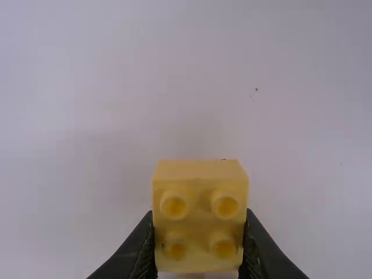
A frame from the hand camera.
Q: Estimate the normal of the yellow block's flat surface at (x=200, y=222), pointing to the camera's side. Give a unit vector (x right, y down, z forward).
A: (-0.06, 0.14, -0.99)
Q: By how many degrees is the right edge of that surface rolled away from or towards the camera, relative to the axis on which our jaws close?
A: 2° towards
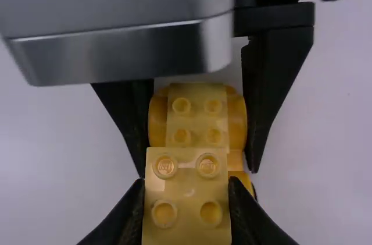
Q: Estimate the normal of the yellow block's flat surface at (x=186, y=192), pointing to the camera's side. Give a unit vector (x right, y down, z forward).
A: (0.00, -0.33, -0.94)
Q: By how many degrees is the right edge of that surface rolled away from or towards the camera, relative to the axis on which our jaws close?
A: 1° away
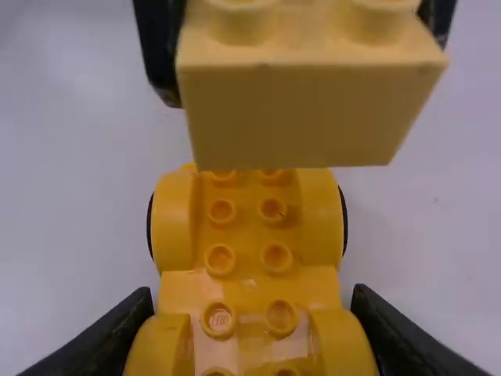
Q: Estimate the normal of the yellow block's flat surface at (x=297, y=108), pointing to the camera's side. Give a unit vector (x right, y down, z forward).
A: (0.02, 0.78, -0.62)
